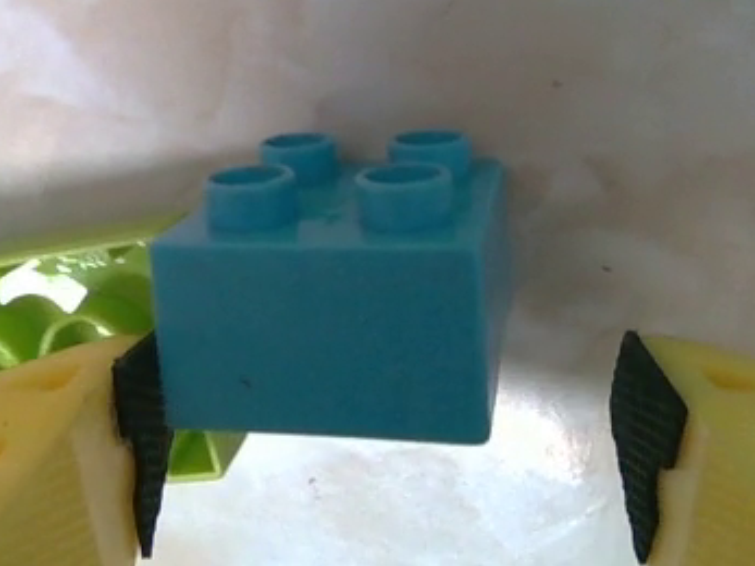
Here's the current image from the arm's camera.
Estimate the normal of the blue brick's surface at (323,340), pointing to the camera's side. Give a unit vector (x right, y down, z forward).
x=-0.22, y=0.37, z=-0.90
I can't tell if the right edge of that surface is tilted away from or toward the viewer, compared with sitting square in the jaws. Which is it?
Toward.
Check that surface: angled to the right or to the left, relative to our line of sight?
Left.
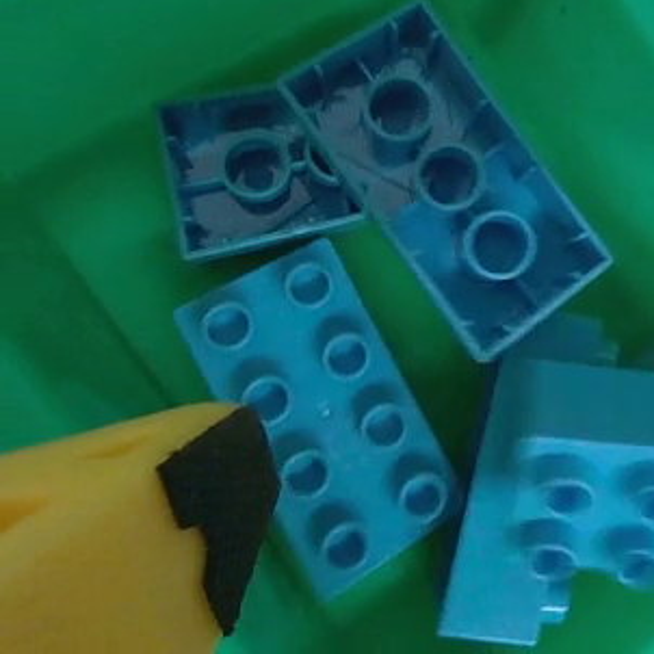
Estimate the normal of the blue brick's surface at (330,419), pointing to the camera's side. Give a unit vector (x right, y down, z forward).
x=0.00, y=-0.02, z=-1.00
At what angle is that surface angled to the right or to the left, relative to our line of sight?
0°.
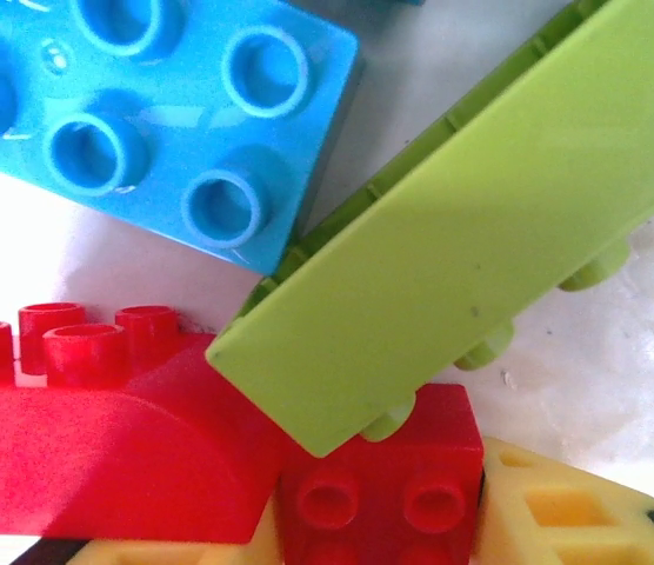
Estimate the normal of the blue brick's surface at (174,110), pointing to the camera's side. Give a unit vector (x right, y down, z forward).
x=-0.11, y=0.31, z=-0.94
